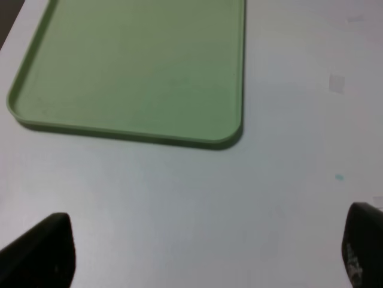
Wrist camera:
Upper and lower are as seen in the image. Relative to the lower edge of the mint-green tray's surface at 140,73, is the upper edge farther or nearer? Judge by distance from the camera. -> farther
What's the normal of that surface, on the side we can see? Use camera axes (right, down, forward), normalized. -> [0.06, -0.50, -0.86]
